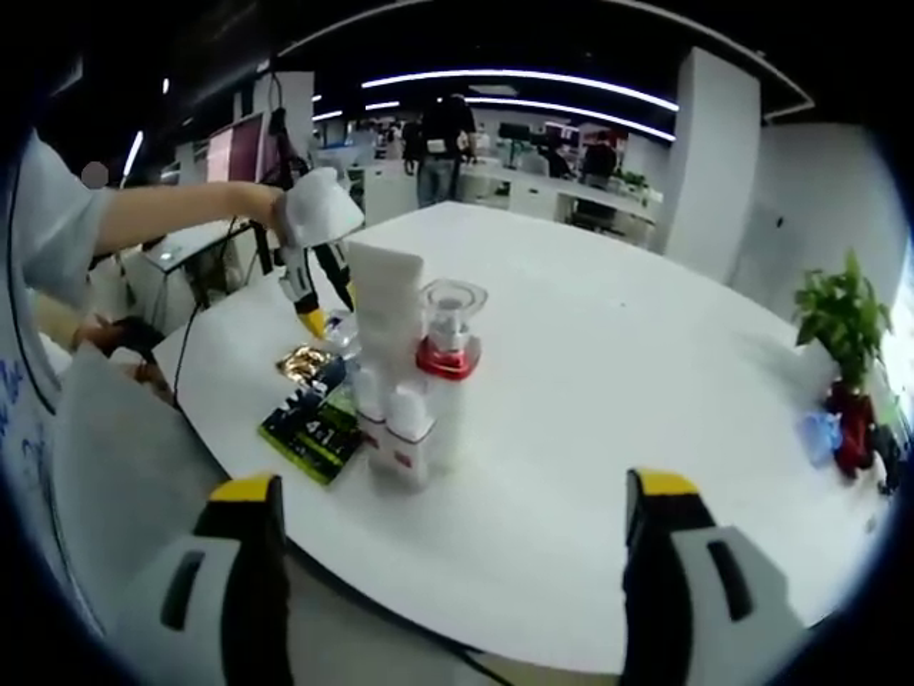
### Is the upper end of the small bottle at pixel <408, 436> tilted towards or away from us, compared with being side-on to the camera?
towards us

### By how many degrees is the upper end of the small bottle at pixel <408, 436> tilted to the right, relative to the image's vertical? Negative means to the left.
-2

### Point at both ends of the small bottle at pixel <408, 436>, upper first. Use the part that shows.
<407, 382> and <410, 489>

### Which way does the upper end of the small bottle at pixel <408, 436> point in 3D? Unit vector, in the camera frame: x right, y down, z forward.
x=0.09, y=-0.85, z=-0.51

